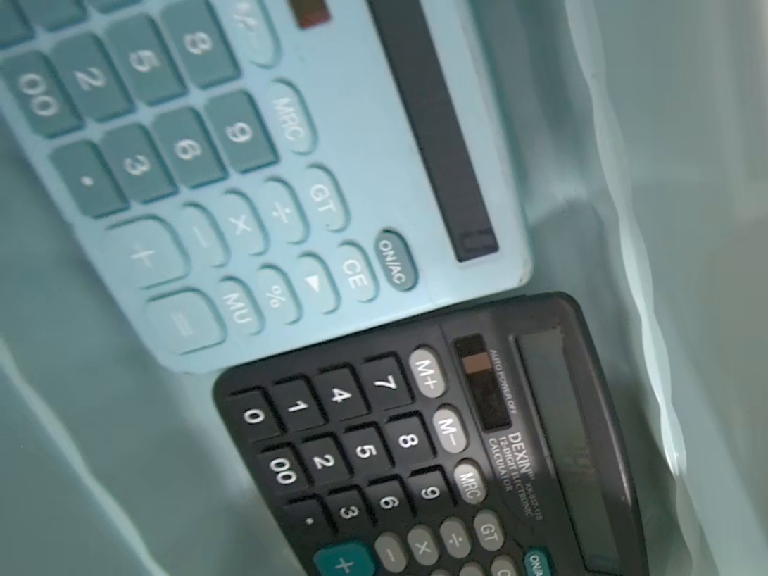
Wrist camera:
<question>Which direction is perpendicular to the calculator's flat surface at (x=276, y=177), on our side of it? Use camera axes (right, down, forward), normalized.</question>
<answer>[-0.46, 0.17, -0.87]</answer>
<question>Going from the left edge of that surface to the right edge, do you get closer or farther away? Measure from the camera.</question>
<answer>closer</answer>
